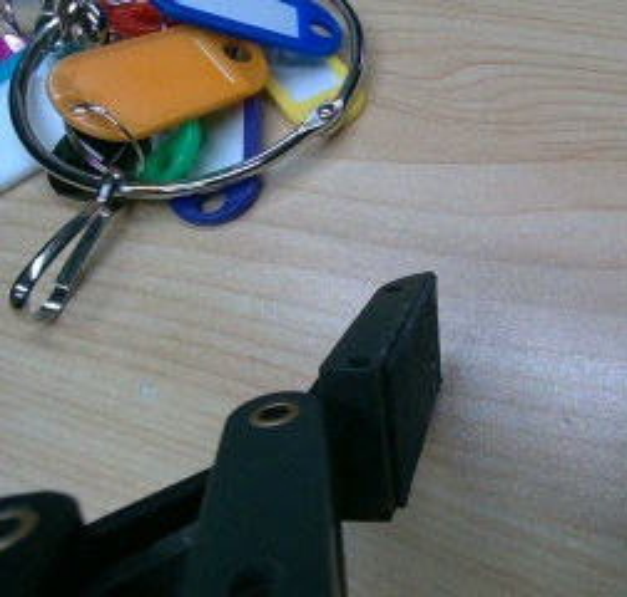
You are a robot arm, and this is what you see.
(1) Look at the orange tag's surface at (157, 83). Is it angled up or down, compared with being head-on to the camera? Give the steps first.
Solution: Normal (right, down, forward): x=0.23, y=-0.29, z=-0.93
Result: Up
